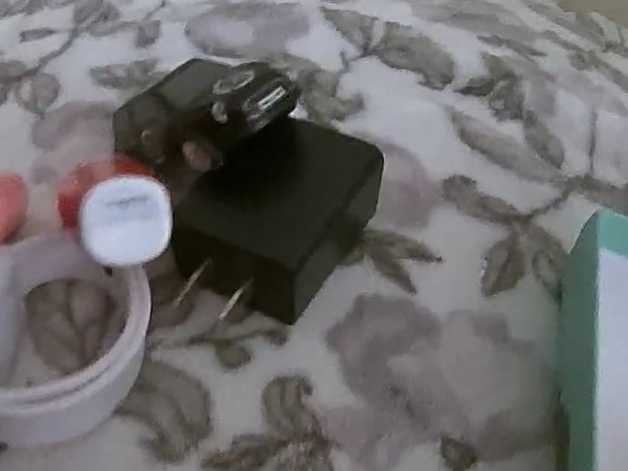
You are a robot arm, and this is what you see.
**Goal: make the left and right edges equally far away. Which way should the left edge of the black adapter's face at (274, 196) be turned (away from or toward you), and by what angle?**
0 degrees

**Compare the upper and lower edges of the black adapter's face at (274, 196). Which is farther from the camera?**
upper

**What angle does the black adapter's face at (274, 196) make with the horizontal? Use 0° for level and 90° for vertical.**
6 degrees

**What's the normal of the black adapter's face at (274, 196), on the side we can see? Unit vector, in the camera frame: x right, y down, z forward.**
[0.06, -0.61, -0.79]

